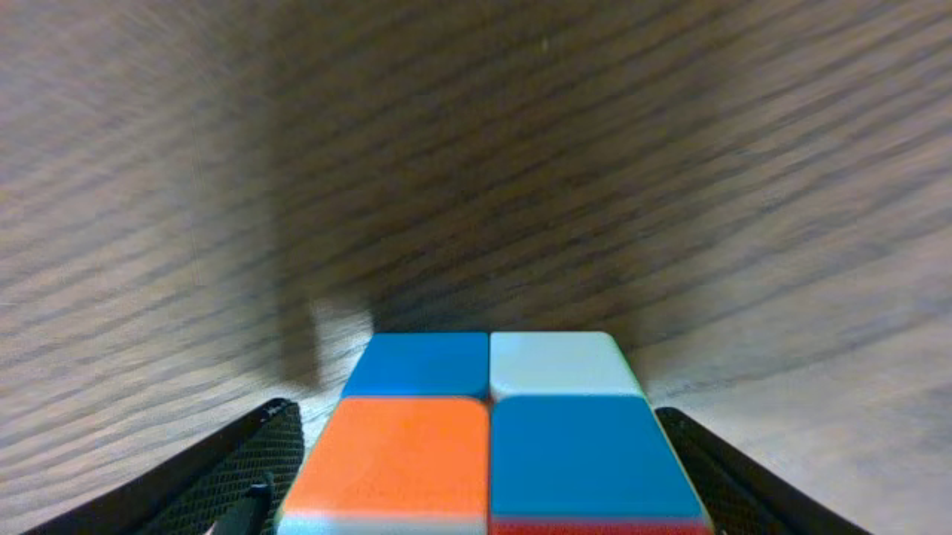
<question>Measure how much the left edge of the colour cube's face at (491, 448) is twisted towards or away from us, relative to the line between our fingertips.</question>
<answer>Away by 1 degree</answer>
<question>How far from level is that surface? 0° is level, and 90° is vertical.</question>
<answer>89 degrees</answer>
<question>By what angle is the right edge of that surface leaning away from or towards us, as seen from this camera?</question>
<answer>0 degrees</answer>
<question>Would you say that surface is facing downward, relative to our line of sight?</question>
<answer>No</answer>
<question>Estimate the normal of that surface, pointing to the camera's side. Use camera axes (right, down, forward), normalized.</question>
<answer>[-0.02, -0.95, -0.30]</answer>
